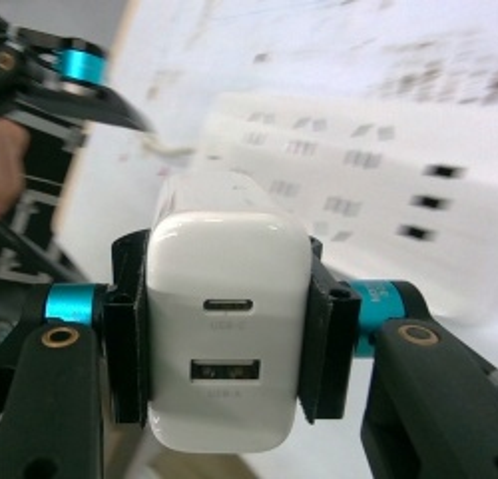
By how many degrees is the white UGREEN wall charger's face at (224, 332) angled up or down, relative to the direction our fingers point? 2 deg up
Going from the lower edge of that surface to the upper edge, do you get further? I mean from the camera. no
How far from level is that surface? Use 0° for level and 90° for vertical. 61 deg
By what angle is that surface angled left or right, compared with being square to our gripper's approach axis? 1 deg left
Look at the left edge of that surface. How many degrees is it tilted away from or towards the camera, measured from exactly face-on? 6 deg towards the camera
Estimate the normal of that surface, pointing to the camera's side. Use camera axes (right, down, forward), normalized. x=0.16, y=0.27, z=-0.95
